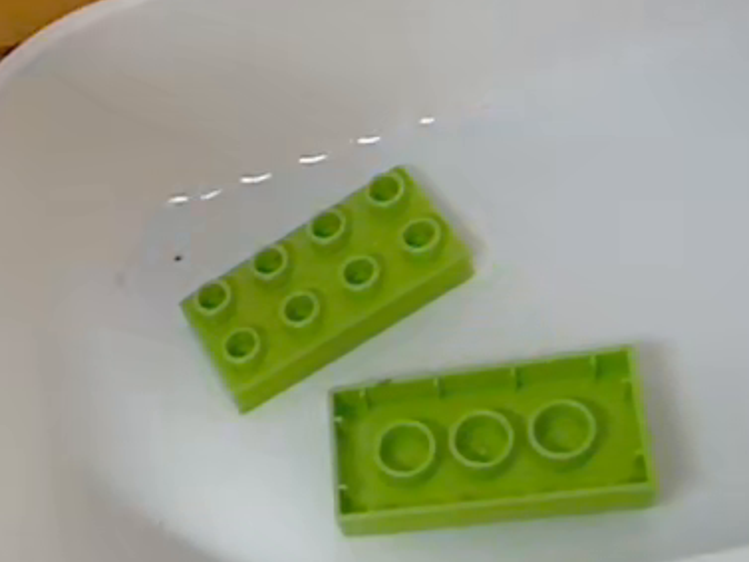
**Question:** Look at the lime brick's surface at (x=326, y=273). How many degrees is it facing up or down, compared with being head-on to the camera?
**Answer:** Up by 31°.

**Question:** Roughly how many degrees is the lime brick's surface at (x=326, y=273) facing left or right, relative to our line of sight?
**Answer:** Left by 13°.

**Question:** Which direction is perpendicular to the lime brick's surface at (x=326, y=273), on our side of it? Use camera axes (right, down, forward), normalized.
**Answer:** (-0.16, -0.50, -0.85)

